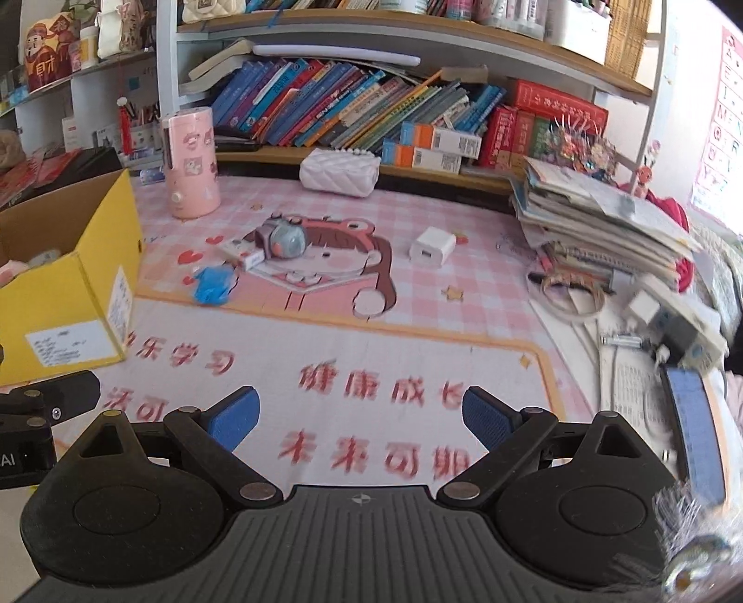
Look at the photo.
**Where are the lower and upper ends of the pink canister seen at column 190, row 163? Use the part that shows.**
column 195, row 217 and column 187, row 109

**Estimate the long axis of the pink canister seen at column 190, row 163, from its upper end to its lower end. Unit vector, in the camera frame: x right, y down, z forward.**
x=-0.13, y=0.78, z=0.61

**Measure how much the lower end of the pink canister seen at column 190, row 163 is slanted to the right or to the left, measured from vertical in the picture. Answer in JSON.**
{"direction": "right", "degrees": 4}

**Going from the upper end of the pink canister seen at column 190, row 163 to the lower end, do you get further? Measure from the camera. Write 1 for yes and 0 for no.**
1

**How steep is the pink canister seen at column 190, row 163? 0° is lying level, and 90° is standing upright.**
88°.

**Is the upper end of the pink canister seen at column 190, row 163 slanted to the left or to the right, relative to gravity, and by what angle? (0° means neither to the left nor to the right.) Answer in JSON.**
{"direction": "right", "degrees": 2}

